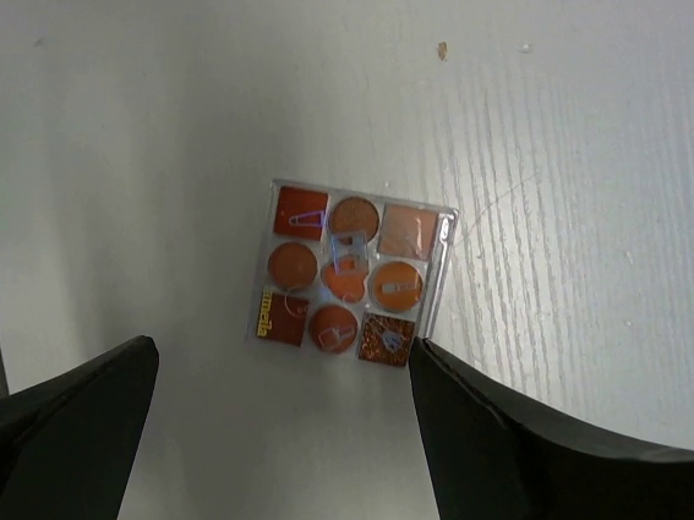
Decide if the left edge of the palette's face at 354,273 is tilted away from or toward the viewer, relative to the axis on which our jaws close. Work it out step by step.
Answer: Normal (right, down, forward): [-0.08, 0.05, -1.00]
Line between the fingertips: [1.00, 0.01, 0.09]
Result: Away from the viewer.
